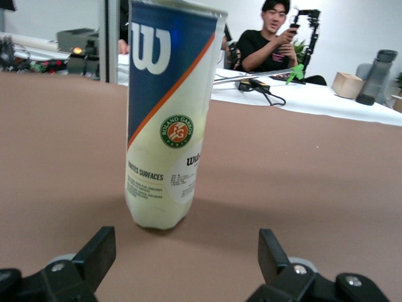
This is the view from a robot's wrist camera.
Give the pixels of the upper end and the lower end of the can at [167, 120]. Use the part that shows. [184, 1] and [151, 228]
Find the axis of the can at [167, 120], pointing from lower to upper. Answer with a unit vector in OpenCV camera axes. x=0.20, y=-0.87, z=-0.44
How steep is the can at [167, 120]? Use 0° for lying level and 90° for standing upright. 88 degrees
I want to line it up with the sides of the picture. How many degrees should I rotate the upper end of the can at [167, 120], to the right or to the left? turn it 8 degrees left
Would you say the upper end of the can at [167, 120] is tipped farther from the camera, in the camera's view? no
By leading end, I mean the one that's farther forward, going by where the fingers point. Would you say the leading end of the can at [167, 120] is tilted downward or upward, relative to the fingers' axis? down
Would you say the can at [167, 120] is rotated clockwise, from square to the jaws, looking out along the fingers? yes
